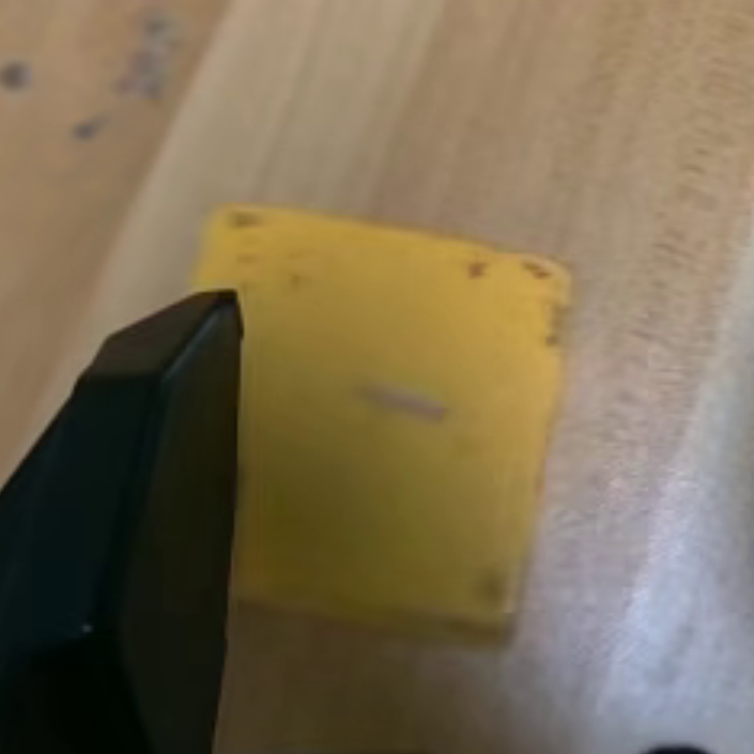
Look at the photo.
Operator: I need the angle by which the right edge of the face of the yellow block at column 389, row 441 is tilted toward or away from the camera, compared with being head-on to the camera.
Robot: 3 deg toward
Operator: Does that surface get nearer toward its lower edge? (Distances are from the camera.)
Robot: Yes
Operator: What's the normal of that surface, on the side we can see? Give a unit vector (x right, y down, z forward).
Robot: (-0.07, -0.20, -0.98)
